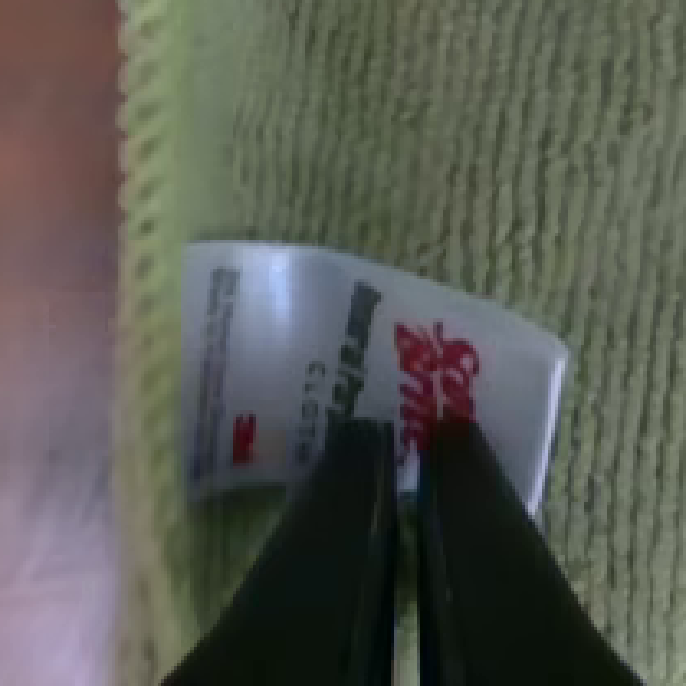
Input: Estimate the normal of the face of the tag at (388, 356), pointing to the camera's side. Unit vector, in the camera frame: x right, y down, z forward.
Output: [0.04, 0.32, -0.94]
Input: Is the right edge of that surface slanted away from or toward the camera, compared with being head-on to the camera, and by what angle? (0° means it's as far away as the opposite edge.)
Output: 5° away from the camera
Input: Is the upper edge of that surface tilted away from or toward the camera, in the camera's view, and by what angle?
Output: 20° toward the camera
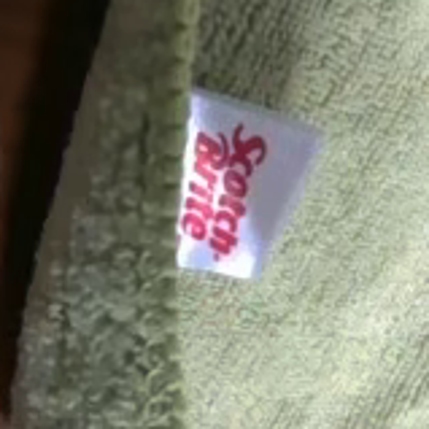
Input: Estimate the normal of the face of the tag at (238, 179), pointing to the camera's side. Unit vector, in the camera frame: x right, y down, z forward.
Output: [0.71, 0.44, -0.55]
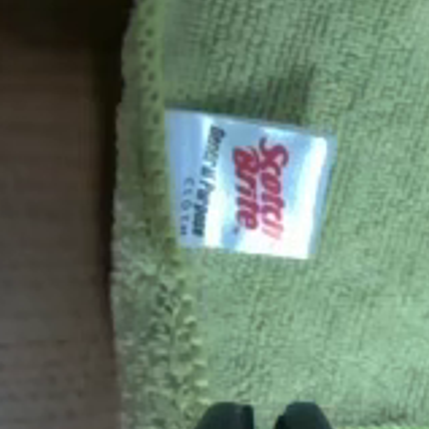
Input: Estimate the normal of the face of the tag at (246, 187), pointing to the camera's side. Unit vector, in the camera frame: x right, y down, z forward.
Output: [0.42, 0.33, -0.85]
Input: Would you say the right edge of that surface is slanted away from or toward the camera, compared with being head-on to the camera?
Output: away from the camera
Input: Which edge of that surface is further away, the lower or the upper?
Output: the lower edge
